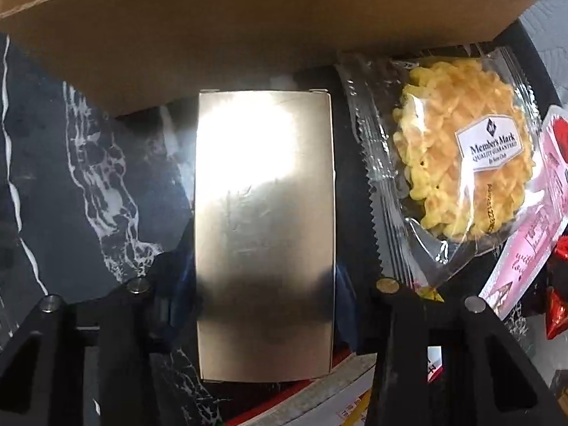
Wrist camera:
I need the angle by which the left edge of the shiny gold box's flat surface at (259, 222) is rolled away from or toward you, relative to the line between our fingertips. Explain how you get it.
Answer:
Normal (right, down, forward): x=0.11, y=0.03, z=-0.99
Line between the fingertips: x=1.00, y=0.00, z=0.09
Result: 1° toward.
